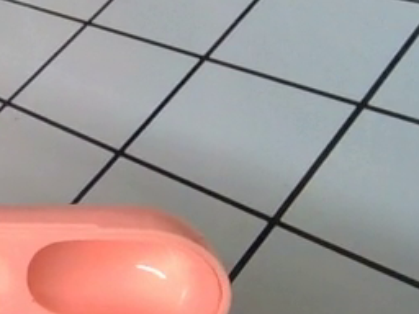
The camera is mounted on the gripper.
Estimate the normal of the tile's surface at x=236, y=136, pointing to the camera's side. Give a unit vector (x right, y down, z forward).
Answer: [-0.02, -0.64, -0.76]
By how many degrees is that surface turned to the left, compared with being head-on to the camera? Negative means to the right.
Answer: 0
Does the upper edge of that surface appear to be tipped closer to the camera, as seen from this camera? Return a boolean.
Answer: false
